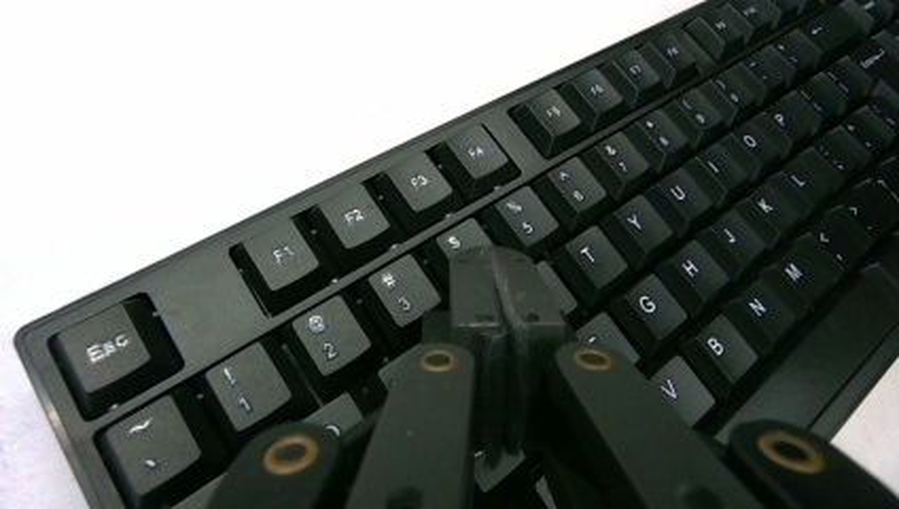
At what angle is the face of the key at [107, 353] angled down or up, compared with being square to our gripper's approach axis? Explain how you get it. Normal (right, down, forward): (0.19, -0.38, -0.91)
Fingers: (0.00, -0.30, 0.95)
Result: 40° up
